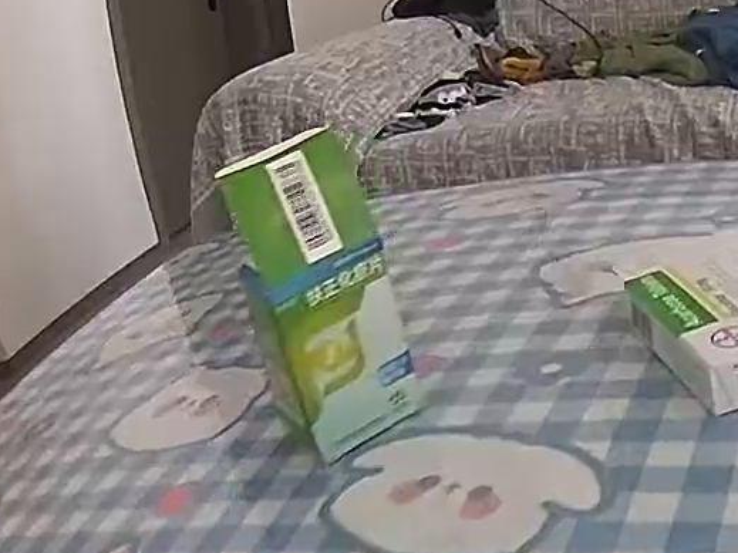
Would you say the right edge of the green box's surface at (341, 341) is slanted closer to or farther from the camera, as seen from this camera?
Farther

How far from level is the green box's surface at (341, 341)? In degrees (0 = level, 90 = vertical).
89°

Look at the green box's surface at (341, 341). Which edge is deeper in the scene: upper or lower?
Lower

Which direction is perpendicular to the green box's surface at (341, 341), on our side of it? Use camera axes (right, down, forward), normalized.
(0.45, 0.17, -0.88)

